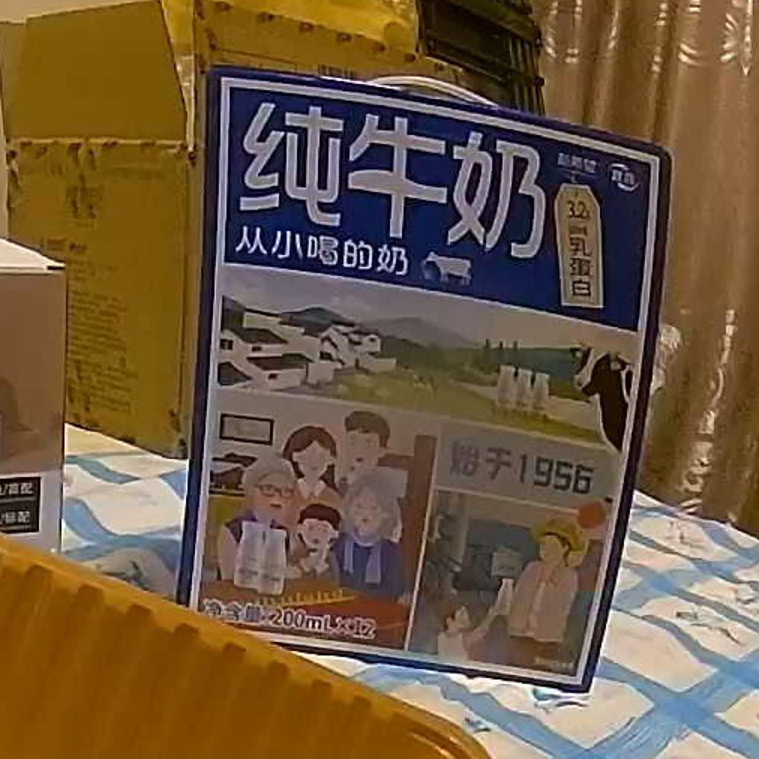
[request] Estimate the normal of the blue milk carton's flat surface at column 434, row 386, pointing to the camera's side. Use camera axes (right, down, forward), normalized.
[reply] (0.17, 0.12, -0.98)
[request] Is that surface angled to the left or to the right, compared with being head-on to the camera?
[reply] right
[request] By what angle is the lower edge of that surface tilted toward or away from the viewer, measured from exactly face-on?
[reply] away by 8 degrees
